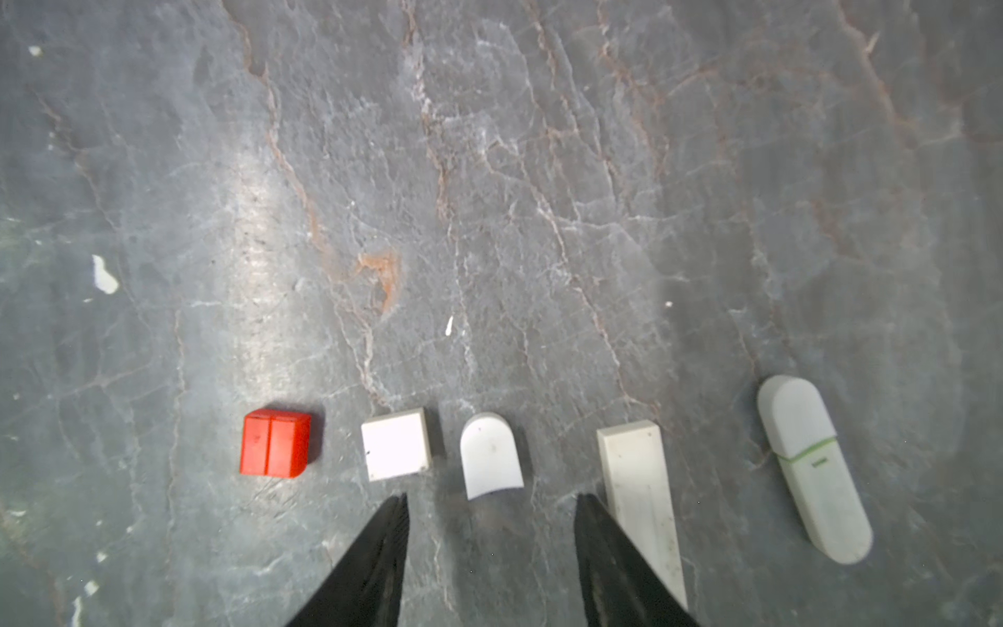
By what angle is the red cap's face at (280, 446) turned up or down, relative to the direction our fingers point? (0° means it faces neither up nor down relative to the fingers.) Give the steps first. Normal (right, down, forward): (0.07, -0.01, -1.00)
Fingers: (-0.02, -0.45, 0.89)
Result: 27 degrees up.
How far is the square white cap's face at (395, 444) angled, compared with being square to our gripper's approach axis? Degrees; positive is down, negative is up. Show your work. Normal (right, down, forward): (0.06, -0.05, -1.00)
Fingers: (-0.02, -0.45, 0.89)
Result: -30
